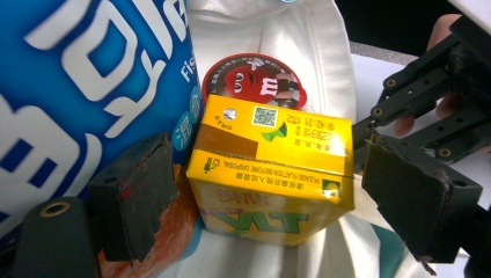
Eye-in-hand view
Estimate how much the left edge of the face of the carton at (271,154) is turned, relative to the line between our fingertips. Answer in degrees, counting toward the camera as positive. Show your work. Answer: Normal (right, down, forward): (0.05, -0.47, -0.88)
Line between the fingertips: (1.00, 0.00, 0.00)
Result: 3
